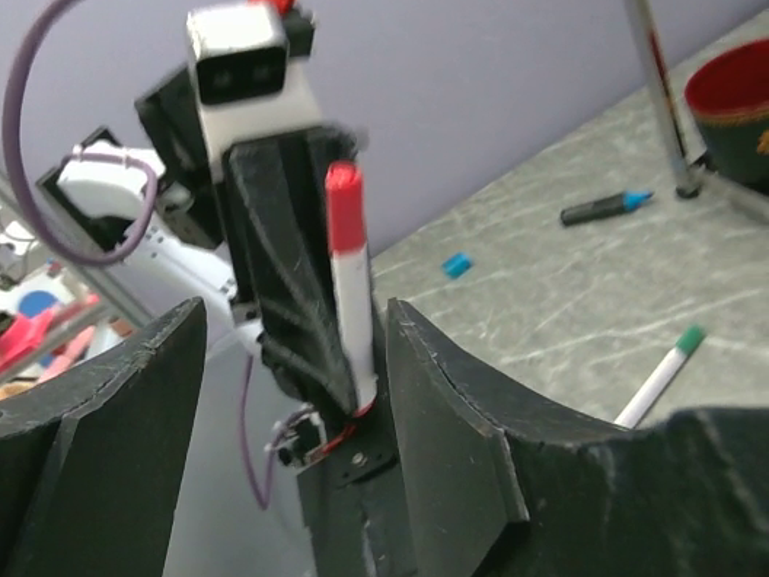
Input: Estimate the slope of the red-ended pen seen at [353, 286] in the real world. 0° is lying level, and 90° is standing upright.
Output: 64°
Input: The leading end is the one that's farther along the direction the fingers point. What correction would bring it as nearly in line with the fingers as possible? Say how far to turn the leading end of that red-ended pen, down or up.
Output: Turn it 74° down
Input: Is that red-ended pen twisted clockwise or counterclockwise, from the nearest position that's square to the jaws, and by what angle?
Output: 7° counterclockwise
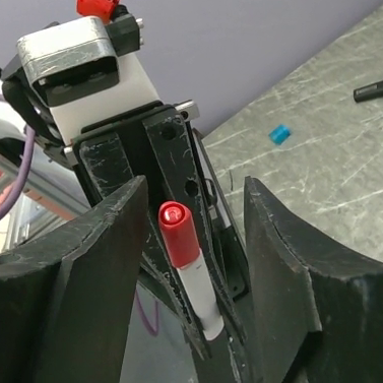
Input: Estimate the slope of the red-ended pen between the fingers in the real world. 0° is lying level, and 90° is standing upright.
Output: 65°
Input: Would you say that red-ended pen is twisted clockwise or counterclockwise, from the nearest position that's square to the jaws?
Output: Counterclockwise
